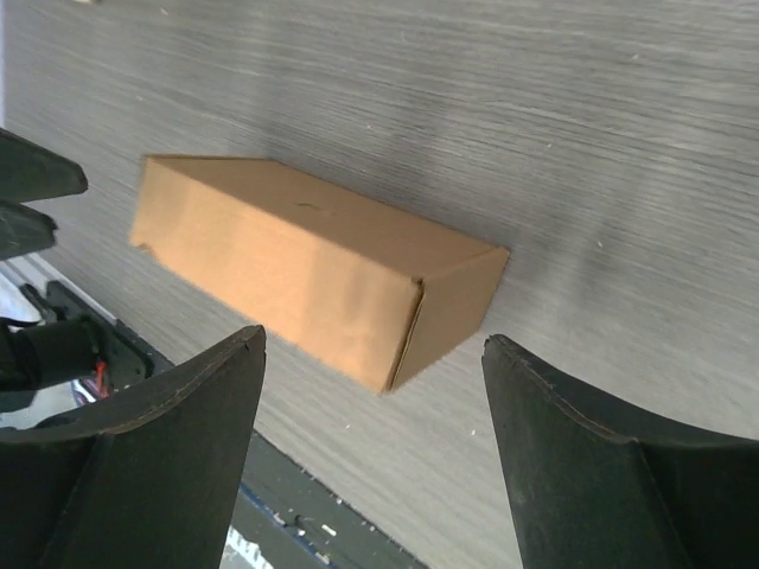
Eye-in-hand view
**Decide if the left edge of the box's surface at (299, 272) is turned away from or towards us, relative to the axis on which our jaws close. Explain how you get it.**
Normal (right, down, forward): [-0.53, 0.11, -0.84]
Line between the fingertips: [1.00, 0.01, 0.00]
Result: away

